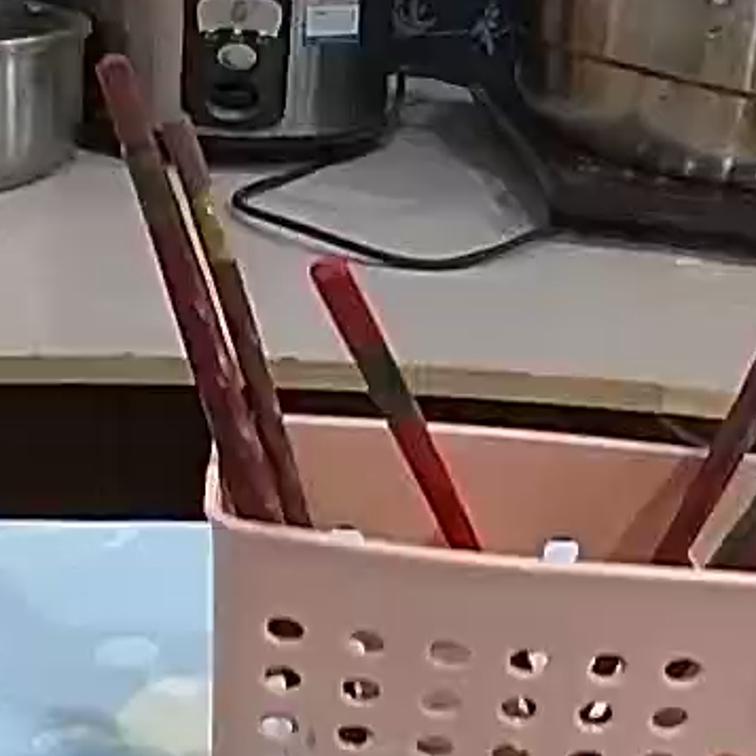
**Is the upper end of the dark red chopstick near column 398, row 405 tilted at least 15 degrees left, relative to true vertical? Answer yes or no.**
yes

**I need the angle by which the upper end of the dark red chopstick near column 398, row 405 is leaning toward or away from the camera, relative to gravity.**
16 degrees toward the camera

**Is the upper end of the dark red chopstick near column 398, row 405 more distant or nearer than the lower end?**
nearer

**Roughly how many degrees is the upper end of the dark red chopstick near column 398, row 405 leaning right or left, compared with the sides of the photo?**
27 degrees left

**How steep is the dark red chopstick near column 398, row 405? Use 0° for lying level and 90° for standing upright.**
61 degrees

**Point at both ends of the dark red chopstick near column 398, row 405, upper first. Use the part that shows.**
column 322, row 258 and column 470, row 554

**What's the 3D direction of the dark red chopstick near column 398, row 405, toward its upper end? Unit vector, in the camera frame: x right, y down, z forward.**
(-0.36, -0.73, -0.59)

